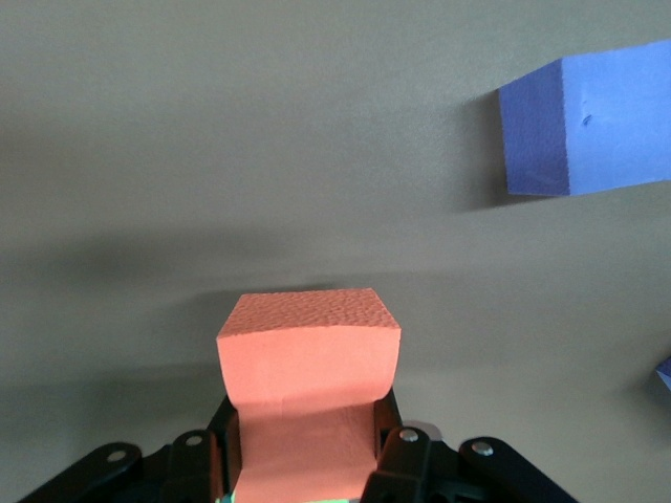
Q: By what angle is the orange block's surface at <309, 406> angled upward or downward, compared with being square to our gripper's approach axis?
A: down by 1 degree
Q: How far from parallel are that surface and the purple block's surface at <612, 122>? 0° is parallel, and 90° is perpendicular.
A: 2 degrees
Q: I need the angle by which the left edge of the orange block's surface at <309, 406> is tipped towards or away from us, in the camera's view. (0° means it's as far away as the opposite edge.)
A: 0 degrees
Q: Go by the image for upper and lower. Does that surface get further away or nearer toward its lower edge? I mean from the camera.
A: further away
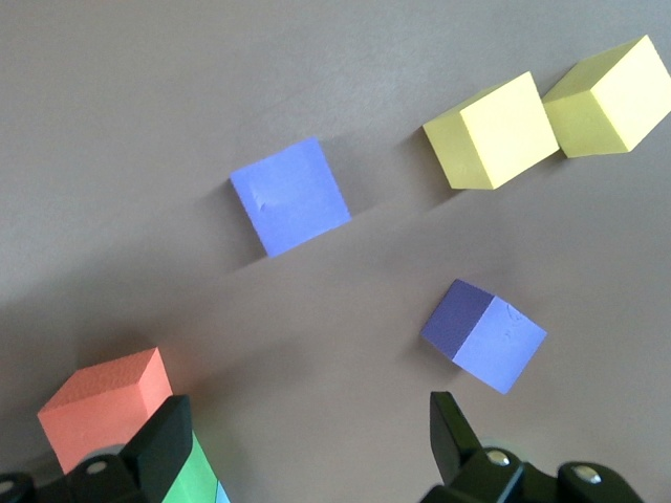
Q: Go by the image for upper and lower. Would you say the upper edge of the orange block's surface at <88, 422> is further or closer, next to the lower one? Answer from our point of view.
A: closer
